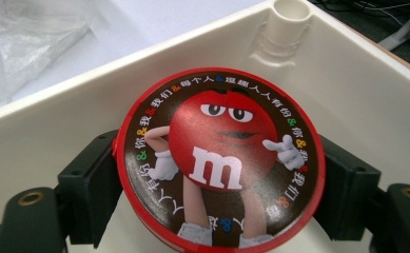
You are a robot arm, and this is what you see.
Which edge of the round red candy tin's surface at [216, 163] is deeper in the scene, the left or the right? right
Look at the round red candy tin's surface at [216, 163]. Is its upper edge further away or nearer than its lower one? further away
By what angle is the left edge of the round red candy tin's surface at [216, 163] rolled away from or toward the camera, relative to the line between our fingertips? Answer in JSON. {"direction": "toward", "degrees": 2}
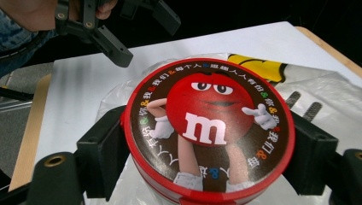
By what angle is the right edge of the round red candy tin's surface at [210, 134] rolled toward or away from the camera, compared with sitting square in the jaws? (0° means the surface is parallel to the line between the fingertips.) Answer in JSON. {"direction": "away", "degrees": 1}
